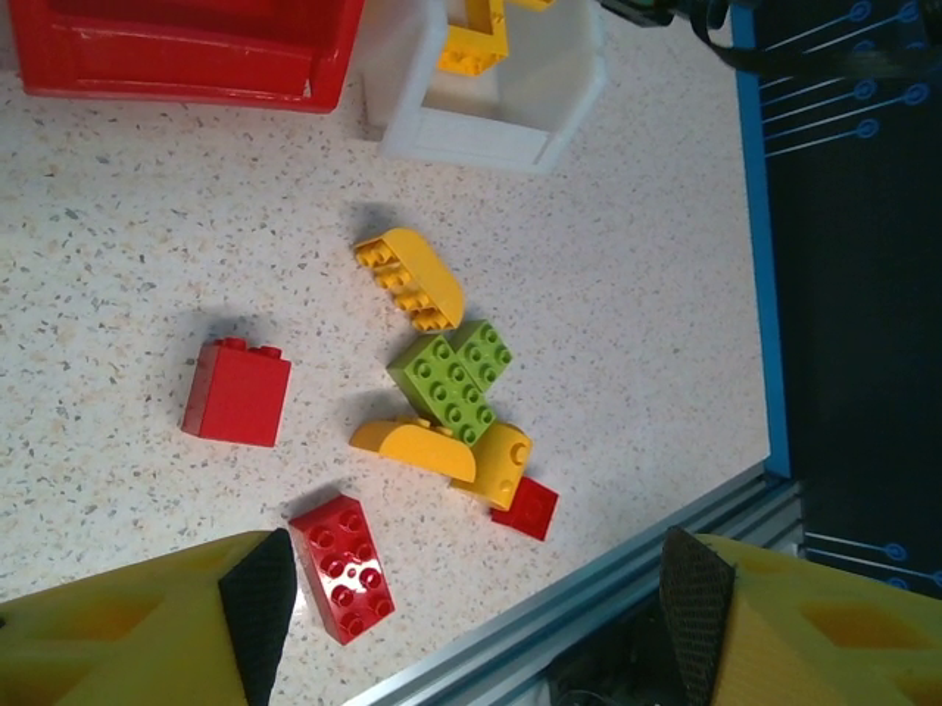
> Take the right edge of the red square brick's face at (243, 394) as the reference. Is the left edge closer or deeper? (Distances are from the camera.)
Closer.
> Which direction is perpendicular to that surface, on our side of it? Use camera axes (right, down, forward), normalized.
x=0.61, y=-0.03, z=-0.79
